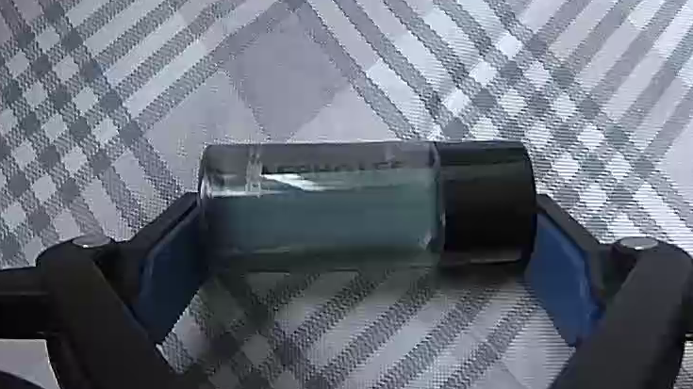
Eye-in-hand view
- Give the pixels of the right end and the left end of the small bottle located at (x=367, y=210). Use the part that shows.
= (x=535, y=202) and (x=199, y=212)
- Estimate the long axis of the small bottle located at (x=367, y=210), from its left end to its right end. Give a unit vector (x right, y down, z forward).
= (1.00, -0.03, 0.00)
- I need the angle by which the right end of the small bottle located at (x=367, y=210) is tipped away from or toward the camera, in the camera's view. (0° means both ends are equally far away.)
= away by 2°
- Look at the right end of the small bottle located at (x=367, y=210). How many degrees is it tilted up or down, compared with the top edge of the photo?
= up by 2°
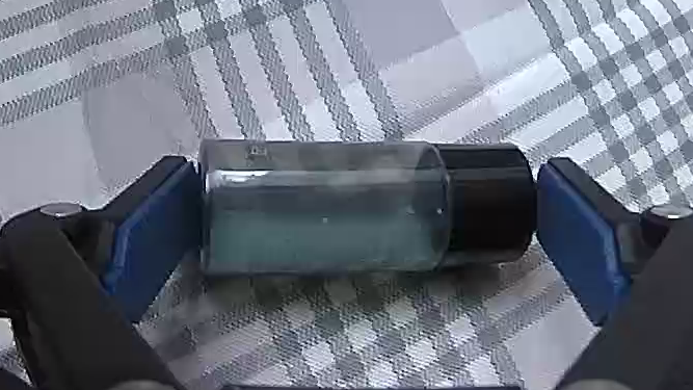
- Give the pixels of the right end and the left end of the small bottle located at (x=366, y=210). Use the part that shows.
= (x=535, y=208) and (x=197, y=205)
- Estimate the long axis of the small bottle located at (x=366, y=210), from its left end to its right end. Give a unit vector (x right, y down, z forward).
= (0.98, 0.02, 0.19)
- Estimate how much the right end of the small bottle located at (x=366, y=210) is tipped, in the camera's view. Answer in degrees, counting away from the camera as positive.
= 13
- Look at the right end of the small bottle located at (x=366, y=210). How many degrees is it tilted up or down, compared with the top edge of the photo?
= down by 1°
